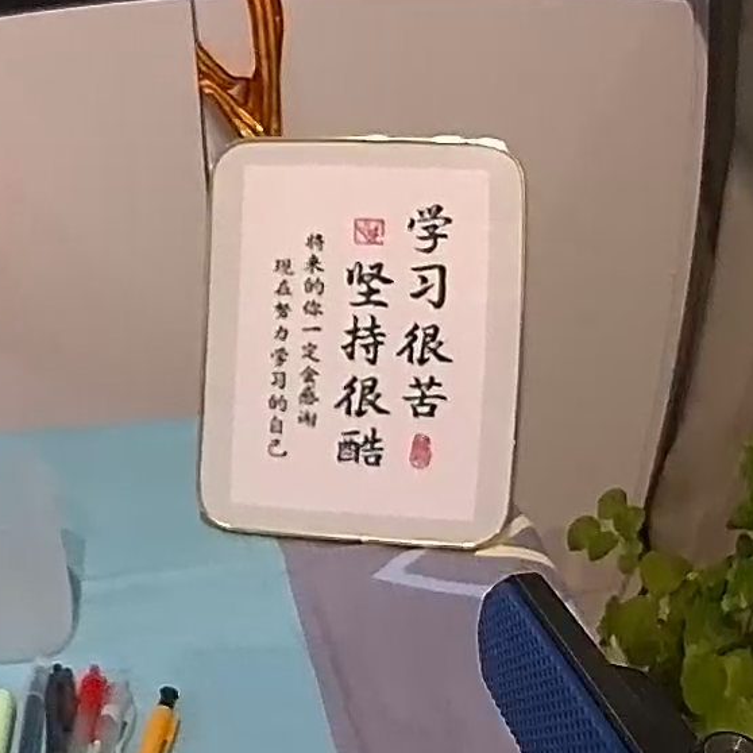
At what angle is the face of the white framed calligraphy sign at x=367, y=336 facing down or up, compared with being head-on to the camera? 0 degrees
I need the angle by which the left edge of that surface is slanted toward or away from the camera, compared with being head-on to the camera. 3 degrees away
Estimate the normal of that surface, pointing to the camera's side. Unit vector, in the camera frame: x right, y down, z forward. (-0.05, 0.04, -1.00)
